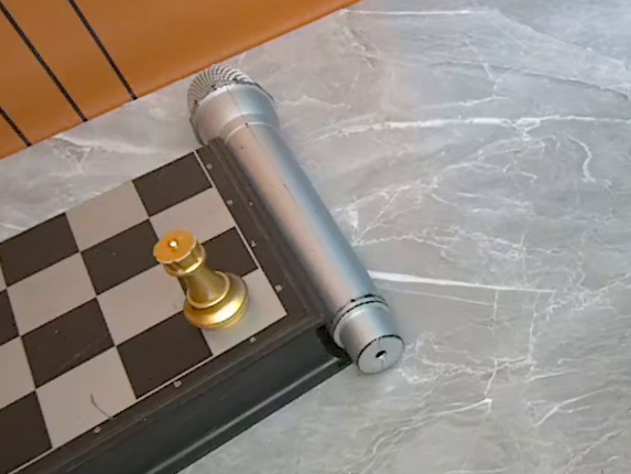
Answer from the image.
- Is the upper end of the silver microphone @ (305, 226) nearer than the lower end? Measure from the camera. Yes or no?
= No.
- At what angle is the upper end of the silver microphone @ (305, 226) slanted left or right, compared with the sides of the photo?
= Left by 32°.
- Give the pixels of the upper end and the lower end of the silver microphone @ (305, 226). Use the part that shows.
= (207, 68) and (391, 366)
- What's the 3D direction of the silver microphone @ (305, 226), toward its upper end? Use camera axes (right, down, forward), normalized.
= (-0.37, -0.62, 0.69)
